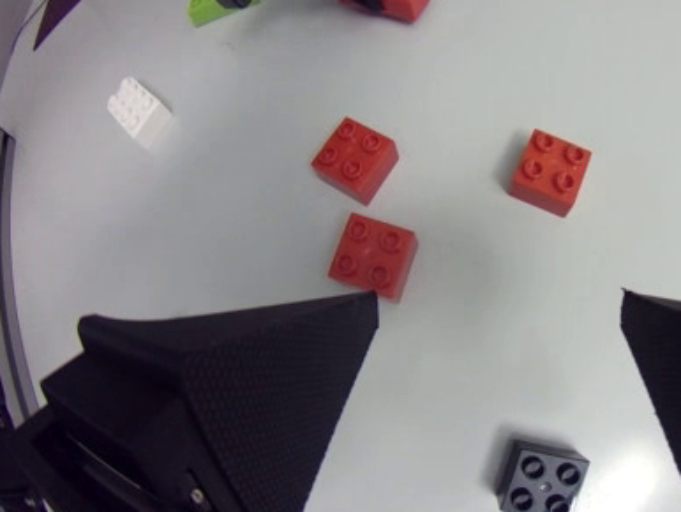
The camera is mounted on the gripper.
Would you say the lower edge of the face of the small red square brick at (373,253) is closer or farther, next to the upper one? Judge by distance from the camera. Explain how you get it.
Normal (right, down, forward): (-0.28, -0.23, -0.93)
Result: closer
